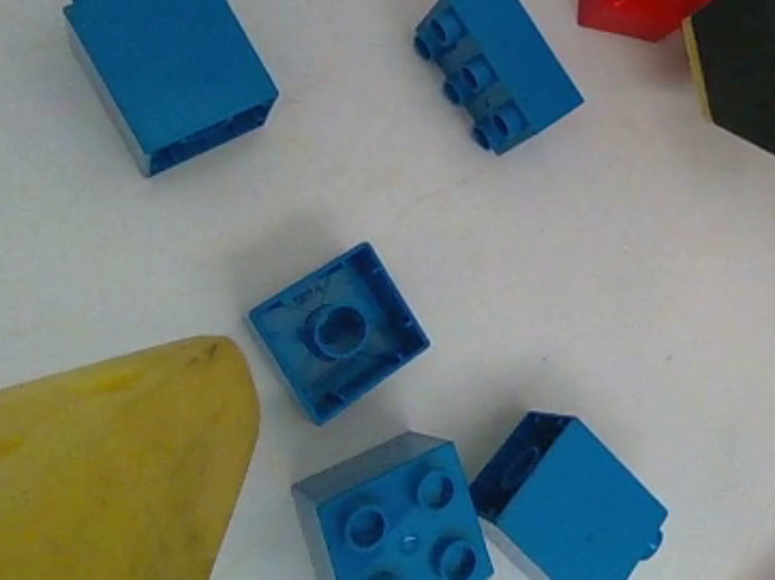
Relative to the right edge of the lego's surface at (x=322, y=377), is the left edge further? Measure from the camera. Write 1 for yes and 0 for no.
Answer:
0
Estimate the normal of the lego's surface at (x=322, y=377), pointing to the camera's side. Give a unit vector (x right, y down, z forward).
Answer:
x=0.24, y=-0.14, z=-0.96
